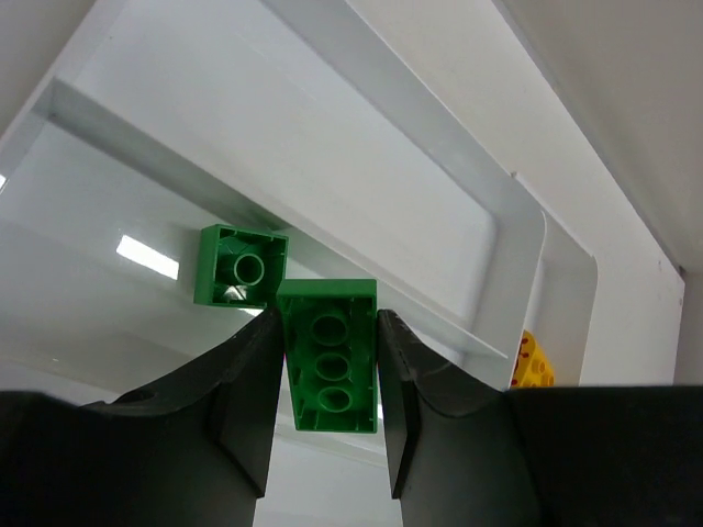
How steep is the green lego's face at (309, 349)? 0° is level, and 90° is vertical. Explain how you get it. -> Normal (right, down, forward): (-0.05, 0.36, -0.93)
Up: (0.62, -0.02, -0.78)
Result: 46°
